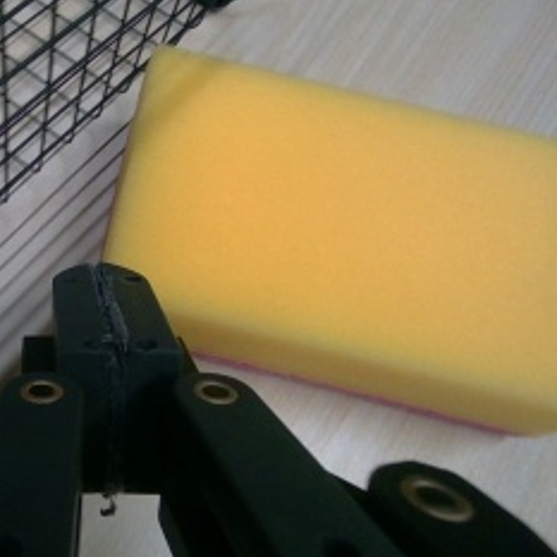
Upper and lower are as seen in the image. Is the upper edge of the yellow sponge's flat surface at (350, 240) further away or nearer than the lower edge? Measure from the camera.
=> Further away
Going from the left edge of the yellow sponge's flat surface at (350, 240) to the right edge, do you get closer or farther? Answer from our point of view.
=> Farther
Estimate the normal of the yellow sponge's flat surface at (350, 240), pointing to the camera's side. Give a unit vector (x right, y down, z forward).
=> [0.41, -0.33, -0.85]
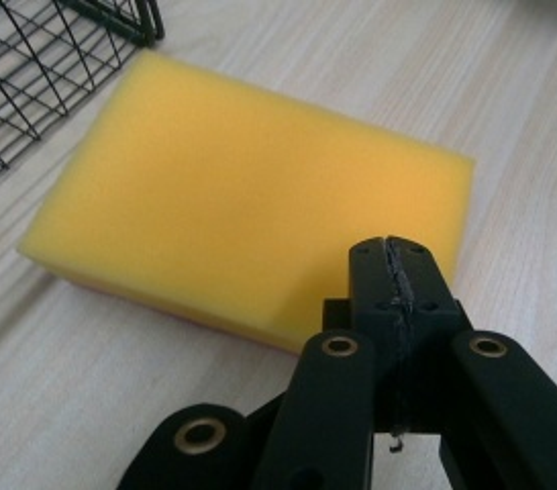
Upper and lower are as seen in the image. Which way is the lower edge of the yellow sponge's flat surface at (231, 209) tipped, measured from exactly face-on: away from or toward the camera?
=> Toward
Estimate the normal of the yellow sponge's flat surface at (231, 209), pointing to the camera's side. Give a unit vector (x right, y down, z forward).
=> [0.03, -0.34, -0.94]
